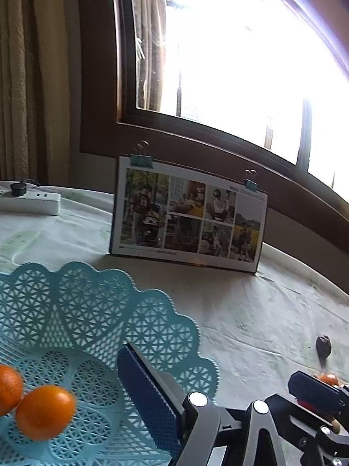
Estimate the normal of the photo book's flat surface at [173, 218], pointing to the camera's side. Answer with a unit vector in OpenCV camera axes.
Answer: x=0.40, y=0.17, z=-0.90
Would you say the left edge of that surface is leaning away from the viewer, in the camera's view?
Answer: no
